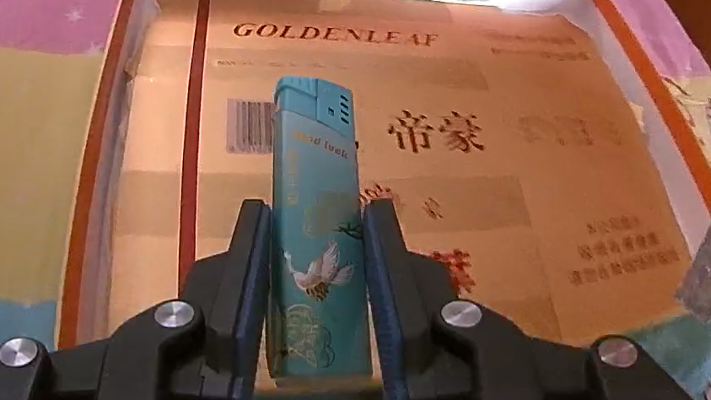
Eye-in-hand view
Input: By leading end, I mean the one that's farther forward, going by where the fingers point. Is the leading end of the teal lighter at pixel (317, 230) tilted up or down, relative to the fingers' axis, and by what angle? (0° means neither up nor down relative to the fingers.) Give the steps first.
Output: Ends: upper (313, 74); lower (321, 385)
Axis, lower to upper (right, down, forward): x=-0.06, y=-0.91, z=0.41
Fingers: x=-0.07, y=-0.48, z=0.88
Result: up by 37 degrees
